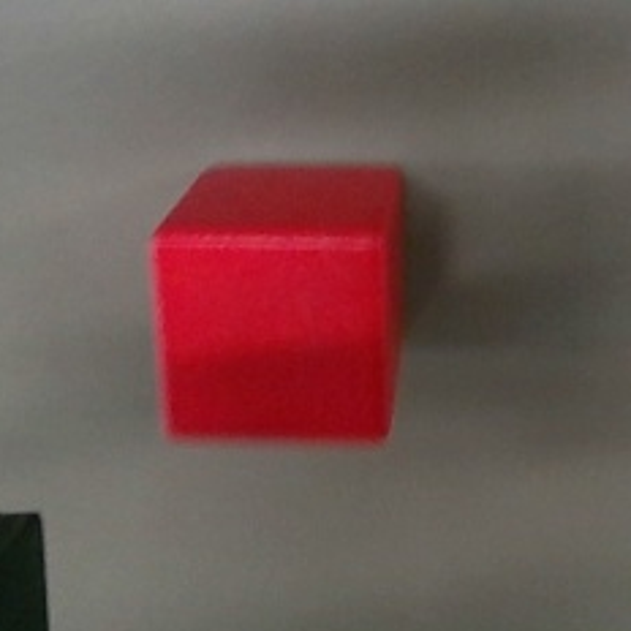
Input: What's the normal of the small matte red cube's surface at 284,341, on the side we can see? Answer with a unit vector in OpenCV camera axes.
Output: x=-0.10, y=0.42, z=-0.90
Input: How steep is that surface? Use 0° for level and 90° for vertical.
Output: 2 degrees
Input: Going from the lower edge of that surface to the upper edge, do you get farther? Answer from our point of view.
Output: No
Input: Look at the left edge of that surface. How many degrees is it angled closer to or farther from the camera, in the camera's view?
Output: 8 degrees farther
